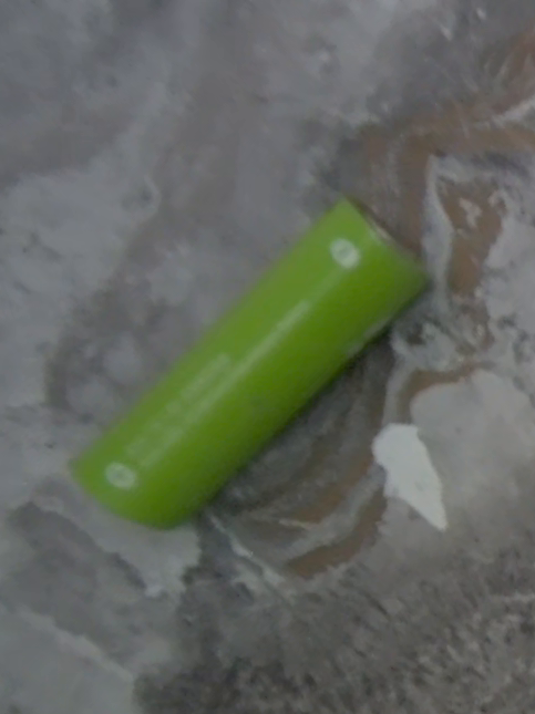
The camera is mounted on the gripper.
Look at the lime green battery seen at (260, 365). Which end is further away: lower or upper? Lower
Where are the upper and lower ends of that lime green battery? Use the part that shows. (390, 230) and (116, 515)
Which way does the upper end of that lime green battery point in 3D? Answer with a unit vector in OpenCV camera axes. x=0.61, y=-0.72, z=-0.34
